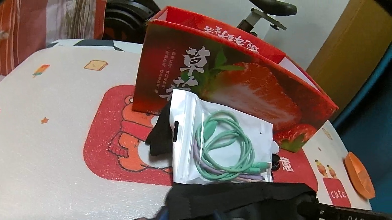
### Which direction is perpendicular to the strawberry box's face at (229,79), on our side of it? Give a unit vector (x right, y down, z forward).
[0.04, 0.59, -0.80]

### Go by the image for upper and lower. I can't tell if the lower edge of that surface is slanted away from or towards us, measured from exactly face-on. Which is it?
Away

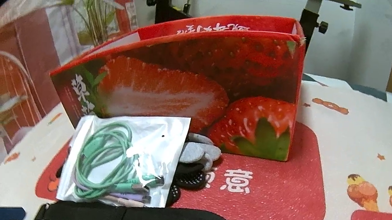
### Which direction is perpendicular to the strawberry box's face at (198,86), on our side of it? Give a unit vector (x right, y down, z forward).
[-0.36, 0.49, -0.79]

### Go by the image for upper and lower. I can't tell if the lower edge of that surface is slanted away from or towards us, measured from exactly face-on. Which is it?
Away

